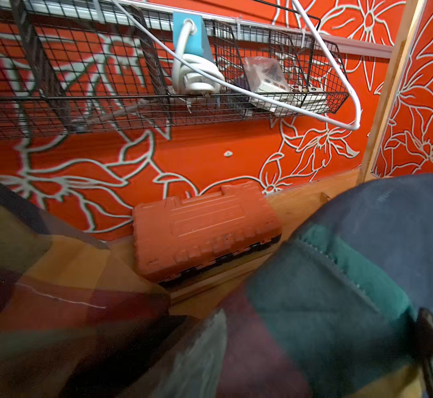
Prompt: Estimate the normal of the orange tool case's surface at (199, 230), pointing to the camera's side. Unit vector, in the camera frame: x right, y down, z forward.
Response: x=-0.10, y=-0.78, z=-0.61

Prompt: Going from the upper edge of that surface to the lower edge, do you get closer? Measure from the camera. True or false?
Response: True.

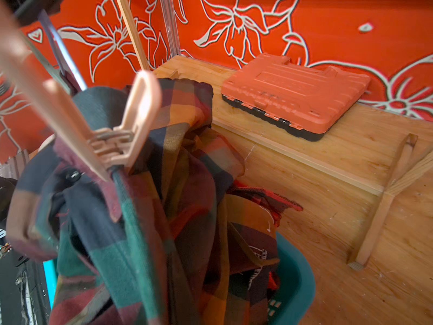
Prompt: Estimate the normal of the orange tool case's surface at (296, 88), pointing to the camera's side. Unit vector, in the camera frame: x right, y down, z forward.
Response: x=-0.03, y=-0.61, z=-0.79

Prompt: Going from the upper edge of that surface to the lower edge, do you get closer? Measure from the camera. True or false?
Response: True.

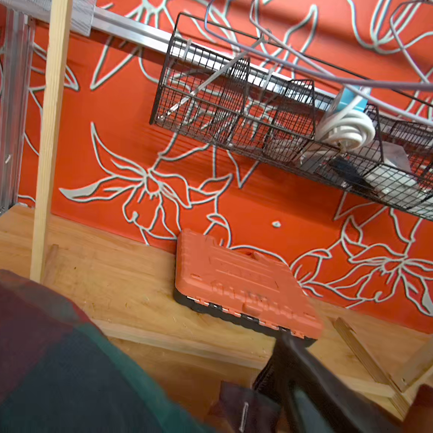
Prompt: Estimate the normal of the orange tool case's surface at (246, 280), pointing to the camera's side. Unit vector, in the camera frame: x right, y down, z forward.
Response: x=0.38, y=-0.86, z=-0.34

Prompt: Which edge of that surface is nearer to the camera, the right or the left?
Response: Left.

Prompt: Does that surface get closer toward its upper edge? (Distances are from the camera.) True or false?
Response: False.

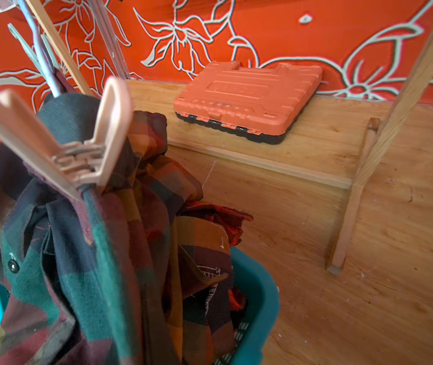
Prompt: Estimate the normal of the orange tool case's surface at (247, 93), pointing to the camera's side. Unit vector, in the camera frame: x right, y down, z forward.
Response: x=-0.08, y=-0.61, z=-0.79

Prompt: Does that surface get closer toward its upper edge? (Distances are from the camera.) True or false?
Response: False.

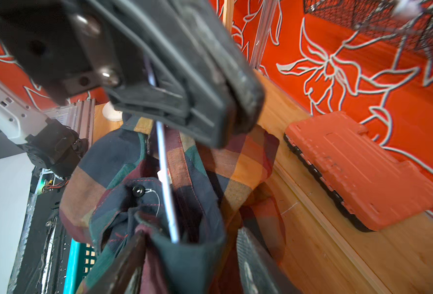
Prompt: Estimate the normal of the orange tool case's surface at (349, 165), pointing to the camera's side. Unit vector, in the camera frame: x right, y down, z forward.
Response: x=0.08, y=-0.63, z=-0.77

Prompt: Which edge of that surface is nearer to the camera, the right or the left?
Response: Left.

